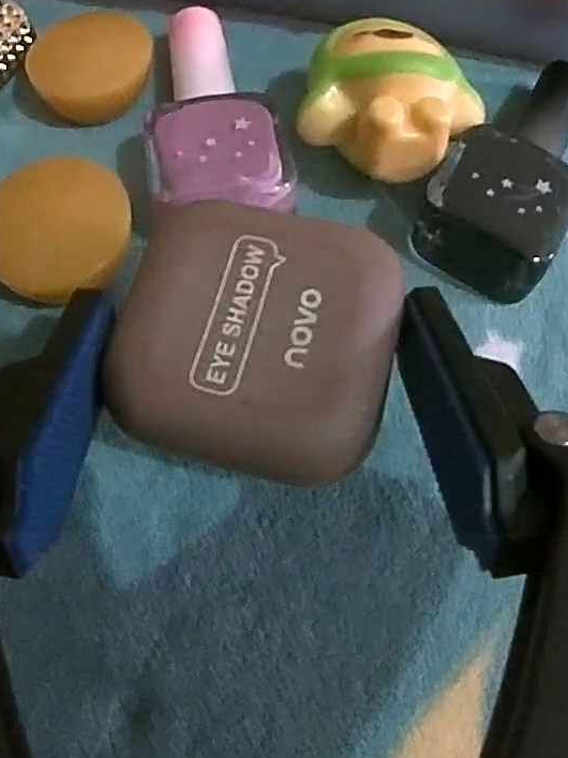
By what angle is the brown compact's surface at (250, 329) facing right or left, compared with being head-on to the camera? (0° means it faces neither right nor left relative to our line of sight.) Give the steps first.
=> Normal (right, down, forward): (0.00, -0.30, -0.95)
Result: 3 degrees left.
